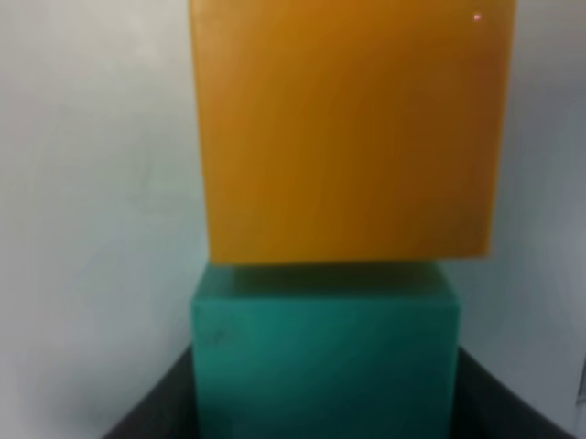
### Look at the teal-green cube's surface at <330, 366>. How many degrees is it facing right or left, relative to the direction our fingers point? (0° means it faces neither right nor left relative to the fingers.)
Left by 1°

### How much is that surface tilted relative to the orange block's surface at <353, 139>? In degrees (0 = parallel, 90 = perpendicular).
6°

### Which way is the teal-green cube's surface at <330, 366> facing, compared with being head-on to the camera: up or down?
Down

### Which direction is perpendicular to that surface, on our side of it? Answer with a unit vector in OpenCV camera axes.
(0.01, 0.28, -0.96)

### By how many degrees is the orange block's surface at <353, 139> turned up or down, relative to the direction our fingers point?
Up by 1°

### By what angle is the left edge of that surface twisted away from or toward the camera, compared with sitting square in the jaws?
Away by 1°

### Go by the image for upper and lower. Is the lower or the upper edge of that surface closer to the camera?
Upper

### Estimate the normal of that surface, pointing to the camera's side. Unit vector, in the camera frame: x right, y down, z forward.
(0.00, 0.37, -0.93)

